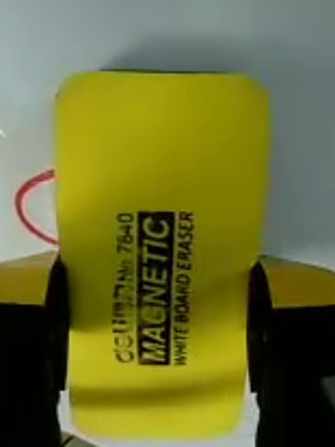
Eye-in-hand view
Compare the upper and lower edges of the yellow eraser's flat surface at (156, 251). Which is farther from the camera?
The lower edge
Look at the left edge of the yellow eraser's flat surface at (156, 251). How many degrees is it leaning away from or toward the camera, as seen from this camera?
0°
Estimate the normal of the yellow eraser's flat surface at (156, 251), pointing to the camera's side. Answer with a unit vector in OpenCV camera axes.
(0.03, 0.30, -0.95)
